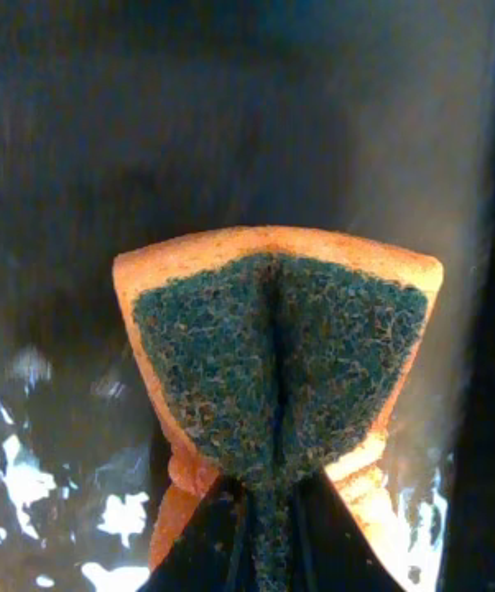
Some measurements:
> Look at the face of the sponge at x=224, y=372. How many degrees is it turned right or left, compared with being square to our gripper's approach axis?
5° right
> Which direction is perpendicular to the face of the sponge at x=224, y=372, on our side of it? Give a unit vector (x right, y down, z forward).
(0.02, -0.21, -0.98)
